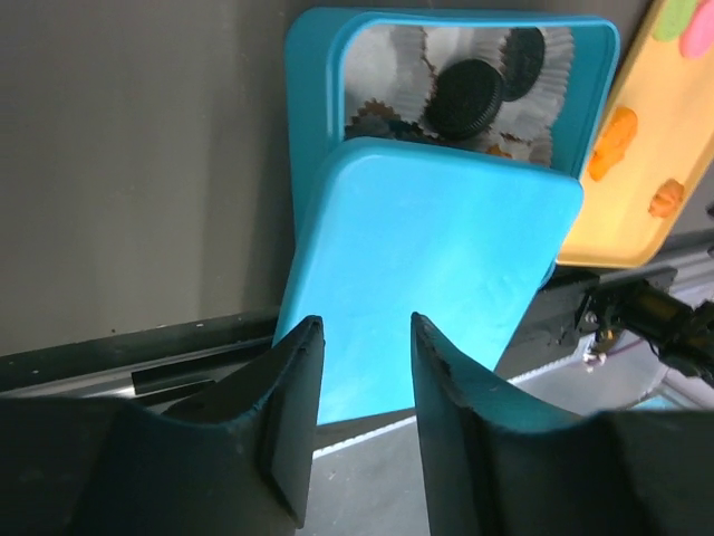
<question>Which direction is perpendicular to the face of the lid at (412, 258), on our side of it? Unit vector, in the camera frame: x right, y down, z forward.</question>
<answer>[0.43, 0.54, -0.72]</answer>
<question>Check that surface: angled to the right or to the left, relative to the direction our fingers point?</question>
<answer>Right.</answer>
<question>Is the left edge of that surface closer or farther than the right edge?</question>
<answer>Closer.</answer>
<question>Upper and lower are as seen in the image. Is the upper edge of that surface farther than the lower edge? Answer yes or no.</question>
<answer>No.</answer>
